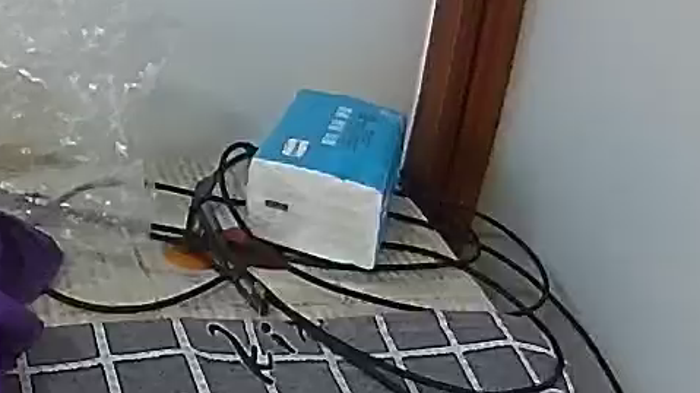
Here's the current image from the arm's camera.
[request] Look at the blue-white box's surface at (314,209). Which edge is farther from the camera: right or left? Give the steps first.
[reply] Normal (right, down, forward): (-0.16, 0.35, -0.92)
Result: Left.
